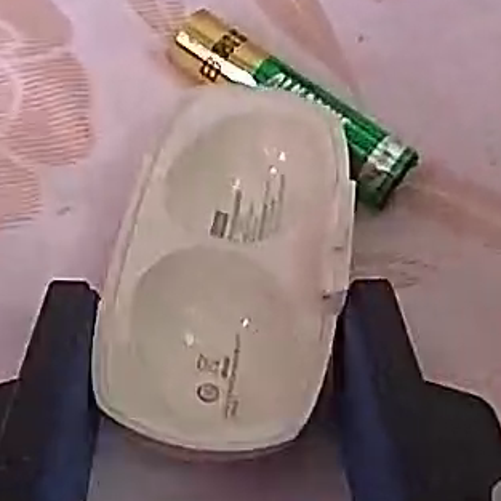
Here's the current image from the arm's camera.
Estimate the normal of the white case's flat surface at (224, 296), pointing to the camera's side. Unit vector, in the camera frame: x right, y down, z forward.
(0.07, -0.57, -0.82)

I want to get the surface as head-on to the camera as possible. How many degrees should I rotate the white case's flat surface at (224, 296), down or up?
turn it 32 degrees down

